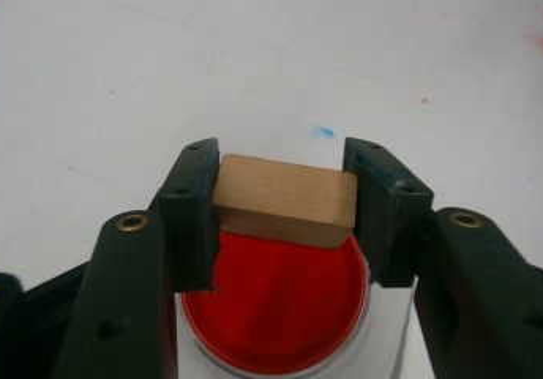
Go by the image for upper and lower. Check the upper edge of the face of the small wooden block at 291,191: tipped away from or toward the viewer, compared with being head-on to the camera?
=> away
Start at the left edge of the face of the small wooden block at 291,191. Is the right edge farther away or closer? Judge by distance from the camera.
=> farther away
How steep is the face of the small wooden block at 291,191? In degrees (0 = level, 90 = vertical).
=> 9 deg
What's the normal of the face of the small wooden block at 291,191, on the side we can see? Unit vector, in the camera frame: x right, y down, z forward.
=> x=0.11, y=-0.39, z=-0.91
